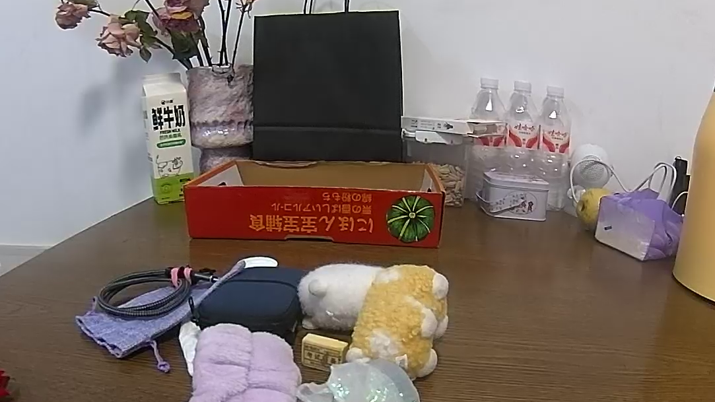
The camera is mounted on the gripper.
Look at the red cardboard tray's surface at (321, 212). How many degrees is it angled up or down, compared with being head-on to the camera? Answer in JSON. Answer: {"direction": "down", "degrees": 17}
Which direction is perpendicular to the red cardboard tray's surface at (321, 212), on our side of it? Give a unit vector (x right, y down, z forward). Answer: [-0.06, 0.26, -0.96]
